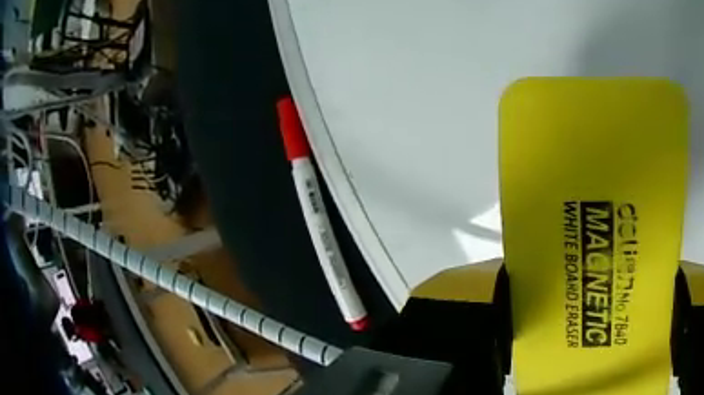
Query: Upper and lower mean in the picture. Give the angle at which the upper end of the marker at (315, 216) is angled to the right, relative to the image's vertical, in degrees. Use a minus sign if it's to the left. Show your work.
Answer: Ends: upper (286, 96); lower (362, 329)
Result: -18
